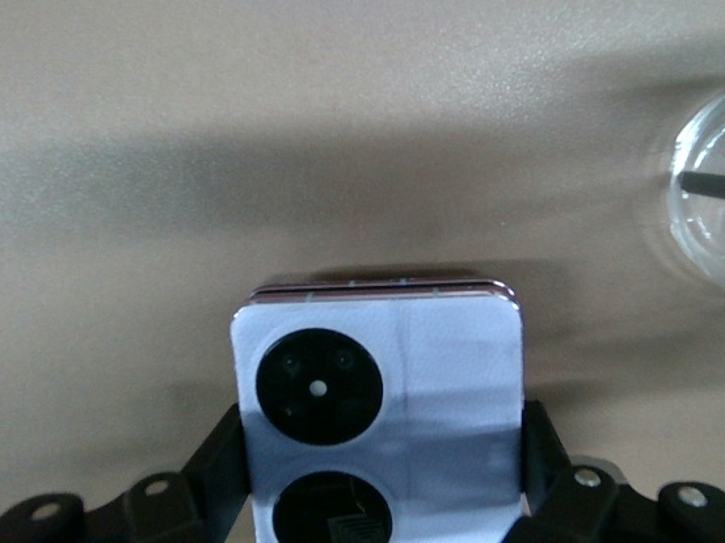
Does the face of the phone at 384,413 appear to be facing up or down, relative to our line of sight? Down.
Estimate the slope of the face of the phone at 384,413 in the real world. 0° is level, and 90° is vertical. 4°.
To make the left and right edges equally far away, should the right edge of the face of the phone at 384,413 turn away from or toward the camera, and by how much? Turn it 3° away from the camera.
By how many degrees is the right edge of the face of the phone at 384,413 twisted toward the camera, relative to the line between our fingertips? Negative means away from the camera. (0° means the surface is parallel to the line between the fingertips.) -1
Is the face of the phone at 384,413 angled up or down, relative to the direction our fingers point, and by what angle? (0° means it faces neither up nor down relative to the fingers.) 1° down.
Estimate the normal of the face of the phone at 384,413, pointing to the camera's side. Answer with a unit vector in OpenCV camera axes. [-0.09, 0.21, -0.97]
